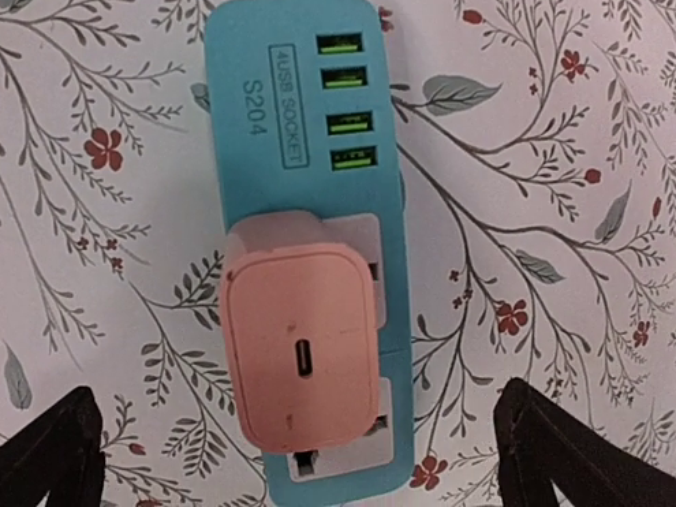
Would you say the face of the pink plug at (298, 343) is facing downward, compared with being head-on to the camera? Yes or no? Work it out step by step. Normal (right, down, forward): (0.21, 0.21, -0.96)
Result: yes
